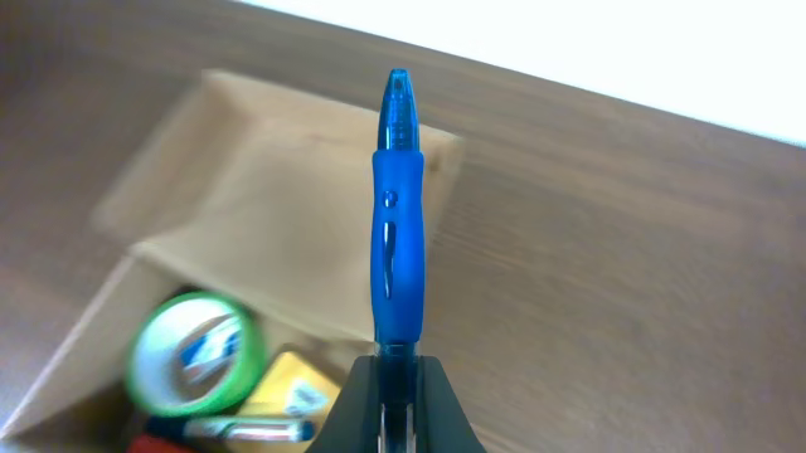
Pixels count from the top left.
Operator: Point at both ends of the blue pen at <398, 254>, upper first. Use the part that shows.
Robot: <400, 69> and <396, 451>
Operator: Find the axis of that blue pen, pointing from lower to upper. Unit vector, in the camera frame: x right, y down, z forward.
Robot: x=0.01, y=-1.00, z=0.02
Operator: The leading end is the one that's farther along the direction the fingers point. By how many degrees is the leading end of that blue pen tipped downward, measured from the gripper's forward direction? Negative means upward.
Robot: -64
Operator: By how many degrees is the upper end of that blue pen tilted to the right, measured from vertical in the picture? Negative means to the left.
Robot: 1
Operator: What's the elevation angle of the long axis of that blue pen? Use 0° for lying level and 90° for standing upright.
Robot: 25 degrees
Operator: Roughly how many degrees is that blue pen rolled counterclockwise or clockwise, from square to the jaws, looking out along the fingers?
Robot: 0 degrees
